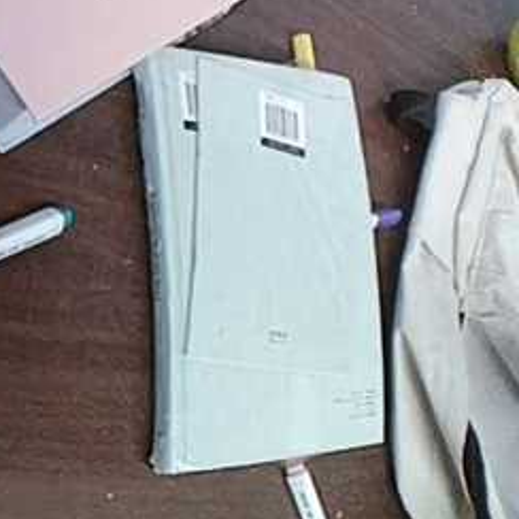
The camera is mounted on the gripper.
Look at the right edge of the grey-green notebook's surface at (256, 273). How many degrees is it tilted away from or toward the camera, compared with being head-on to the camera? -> away by 38°
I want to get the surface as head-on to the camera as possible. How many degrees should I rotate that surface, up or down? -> turn it down by 10°
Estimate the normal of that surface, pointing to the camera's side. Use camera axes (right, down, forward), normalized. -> (0.61, -0.15, -0.78)
